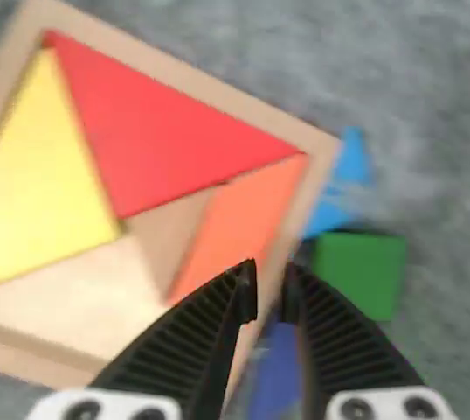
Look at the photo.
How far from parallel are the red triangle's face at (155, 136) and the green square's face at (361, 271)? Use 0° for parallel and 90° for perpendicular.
3°
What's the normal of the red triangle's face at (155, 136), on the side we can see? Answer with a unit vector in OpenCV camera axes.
[0.07, 0.03, -1.00]
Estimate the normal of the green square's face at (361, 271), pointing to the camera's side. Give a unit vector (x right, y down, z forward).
[0.02, 0.06, -1.00]
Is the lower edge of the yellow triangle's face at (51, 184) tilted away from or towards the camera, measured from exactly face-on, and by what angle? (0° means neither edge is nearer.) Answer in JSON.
{"direction": "none", "degrees": 0}
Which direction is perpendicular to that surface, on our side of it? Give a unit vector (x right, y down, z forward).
[0.03, 0.05, -1.00]
